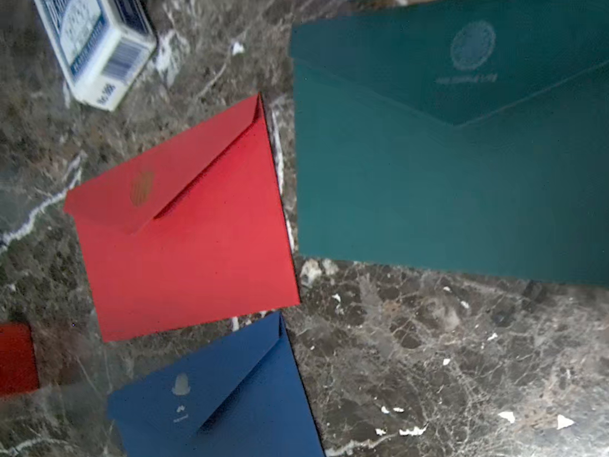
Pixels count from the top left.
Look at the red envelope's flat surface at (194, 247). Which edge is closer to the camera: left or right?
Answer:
the right edge
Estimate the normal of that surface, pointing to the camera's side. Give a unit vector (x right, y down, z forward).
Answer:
(-0.77, -0.04, -0.64)
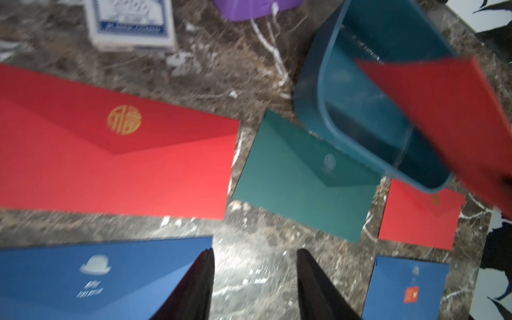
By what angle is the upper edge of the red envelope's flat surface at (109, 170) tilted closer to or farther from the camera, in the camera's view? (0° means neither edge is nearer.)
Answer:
10° closer to the camera
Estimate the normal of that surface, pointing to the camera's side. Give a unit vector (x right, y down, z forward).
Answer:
(0.33, 0.11, -0.94)
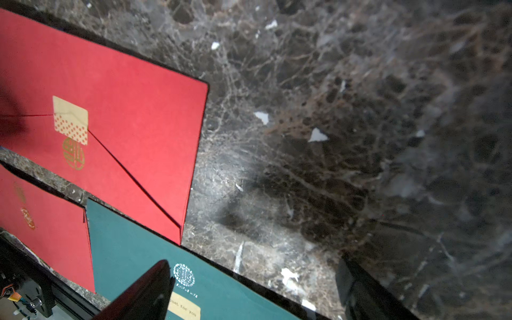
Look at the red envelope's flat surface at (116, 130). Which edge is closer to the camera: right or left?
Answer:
the right edge
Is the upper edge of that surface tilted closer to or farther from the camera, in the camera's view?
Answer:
closer to the camera
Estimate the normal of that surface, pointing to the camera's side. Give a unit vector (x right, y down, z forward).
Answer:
(-0.31, 0.24, -0.92)
